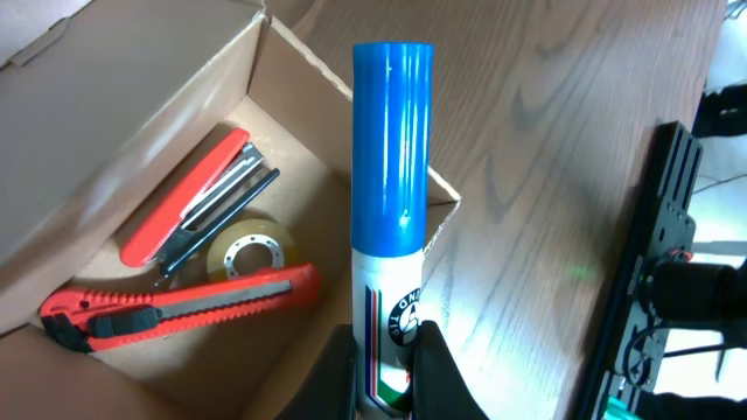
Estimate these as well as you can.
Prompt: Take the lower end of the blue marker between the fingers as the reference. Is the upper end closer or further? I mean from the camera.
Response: closer

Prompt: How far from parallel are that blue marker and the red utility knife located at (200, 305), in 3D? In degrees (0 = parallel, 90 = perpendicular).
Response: 82 degrees

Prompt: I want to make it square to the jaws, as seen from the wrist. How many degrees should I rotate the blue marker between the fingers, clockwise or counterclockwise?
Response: turn it counterclockwise by 3 degrees

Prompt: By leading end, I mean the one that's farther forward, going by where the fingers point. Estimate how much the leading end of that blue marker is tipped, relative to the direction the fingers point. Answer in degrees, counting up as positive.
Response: 74

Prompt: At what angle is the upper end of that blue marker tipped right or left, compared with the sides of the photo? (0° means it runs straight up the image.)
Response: right by 3 degrees

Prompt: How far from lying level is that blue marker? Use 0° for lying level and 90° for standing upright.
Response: 14 degrees

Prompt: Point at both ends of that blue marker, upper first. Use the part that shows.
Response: (399, 42) and (377, 418)

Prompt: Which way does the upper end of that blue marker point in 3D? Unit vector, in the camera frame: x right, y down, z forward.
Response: [0.05, -0.98, -0.18]

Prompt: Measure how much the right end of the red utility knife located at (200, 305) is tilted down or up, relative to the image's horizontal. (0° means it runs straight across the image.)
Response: up by 11 degrees

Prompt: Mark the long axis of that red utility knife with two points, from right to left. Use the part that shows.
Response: (319, 281) and (40, 337)

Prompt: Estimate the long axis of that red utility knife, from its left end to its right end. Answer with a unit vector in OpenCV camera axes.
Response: [0.95, -0.15, 0.28]

